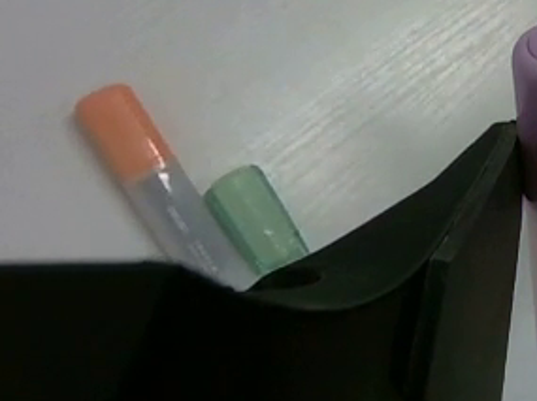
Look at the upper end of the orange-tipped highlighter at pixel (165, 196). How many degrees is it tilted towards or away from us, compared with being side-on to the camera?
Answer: towards by 1 degree
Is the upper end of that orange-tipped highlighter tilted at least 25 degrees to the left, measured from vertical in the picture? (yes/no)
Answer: yes
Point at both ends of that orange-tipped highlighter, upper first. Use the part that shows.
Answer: (91, 93) and (236, 294)
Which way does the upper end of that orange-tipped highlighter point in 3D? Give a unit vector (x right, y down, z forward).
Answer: (-0.56, -0.83, -0.08)
